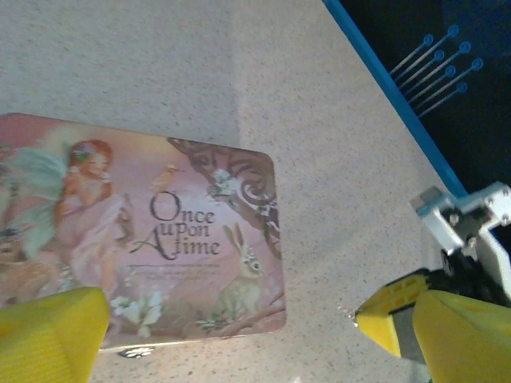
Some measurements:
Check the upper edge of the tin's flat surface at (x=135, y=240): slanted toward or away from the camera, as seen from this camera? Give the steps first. Normal (right, down, forward): [0.40, -0.36, -0.85]
Result: away from the camera
